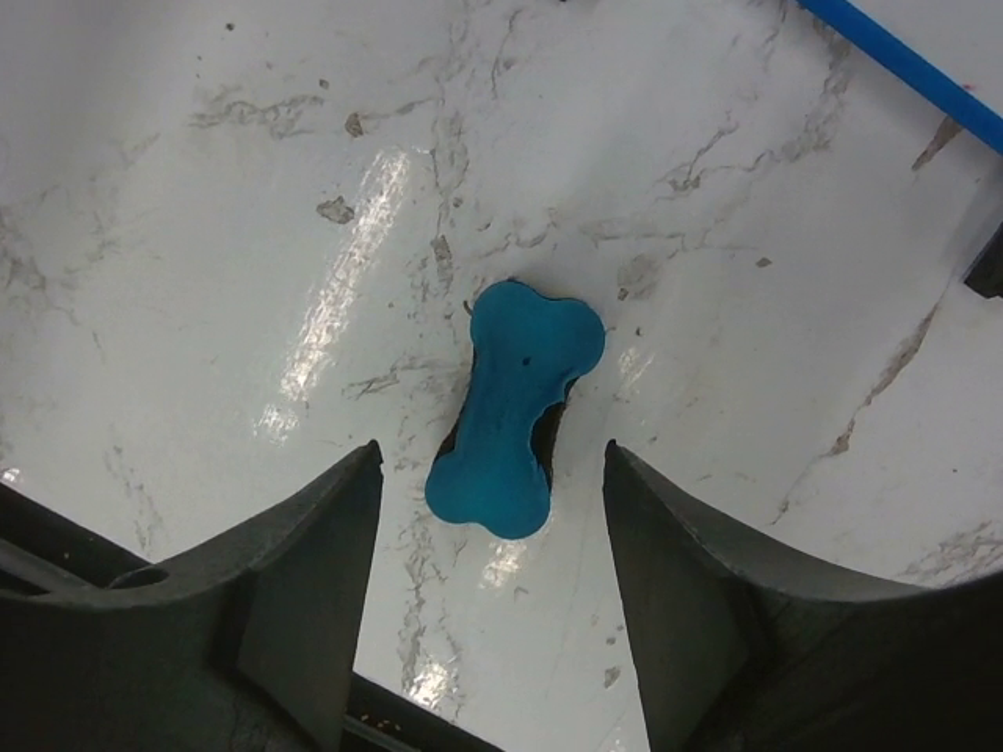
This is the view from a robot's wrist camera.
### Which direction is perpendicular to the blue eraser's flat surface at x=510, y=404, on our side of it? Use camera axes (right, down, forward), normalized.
[-0.05, 0.19, -0.98]

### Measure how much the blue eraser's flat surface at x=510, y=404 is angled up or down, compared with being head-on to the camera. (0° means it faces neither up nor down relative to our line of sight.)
down by 14 deg

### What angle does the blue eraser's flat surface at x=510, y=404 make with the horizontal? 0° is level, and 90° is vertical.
1 deg

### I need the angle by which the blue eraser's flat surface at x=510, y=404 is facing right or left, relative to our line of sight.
left by 2 deg

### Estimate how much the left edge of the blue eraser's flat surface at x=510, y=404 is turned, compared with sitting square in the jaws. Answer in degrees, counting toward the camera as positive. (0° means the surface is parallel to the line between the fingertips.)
-3

